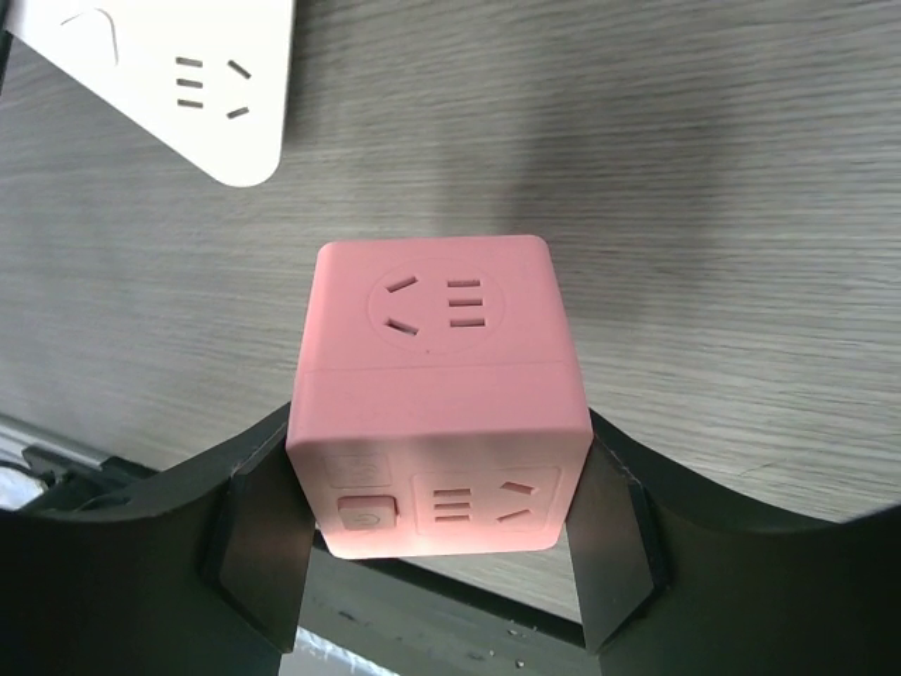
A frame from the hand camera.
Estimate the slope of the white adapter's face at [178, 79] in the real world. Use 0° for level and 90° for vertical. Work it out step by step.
Normal (right, down, forward): x=0.28, y=0.67, z=-0.69
Up: x=-0.47, y=0.46, z=-0.76
Result: 46 degrees.
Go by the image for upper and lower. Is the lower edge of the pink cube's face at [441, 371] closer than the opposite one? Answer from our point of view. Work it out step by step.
Normal (right, down, forward): x=-0.01, y=-0.63, z=-0.78
Result: Yes.
